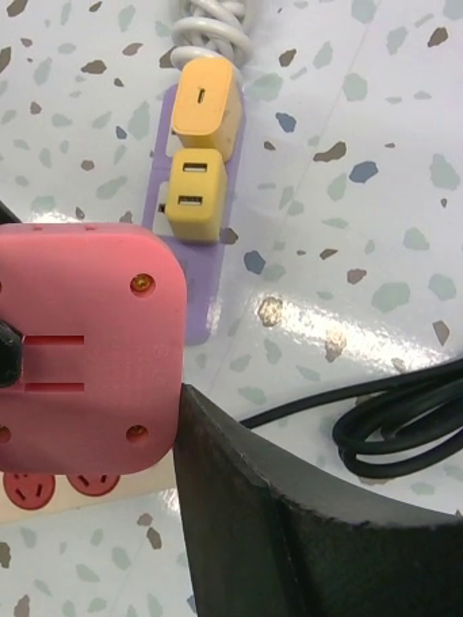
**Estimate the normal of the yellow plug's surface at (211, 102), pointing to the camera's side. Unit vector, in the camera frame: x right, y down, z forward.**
(-0.12, -0.16, -0.98)

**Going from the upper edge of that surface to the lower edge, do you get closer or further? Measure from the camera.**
Closer

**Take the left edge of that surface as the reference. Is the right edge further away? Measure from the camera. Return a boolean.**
False

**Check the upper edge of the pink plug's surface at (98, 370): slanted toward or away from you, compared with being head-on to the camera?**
Toward

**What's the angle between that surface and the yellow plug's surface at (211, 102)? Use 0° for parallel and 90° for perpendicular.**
34 degrees

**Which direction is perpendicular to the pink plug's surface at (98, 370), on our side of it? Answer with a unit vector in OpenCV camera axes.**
(0.24, 0.30, -0.92)

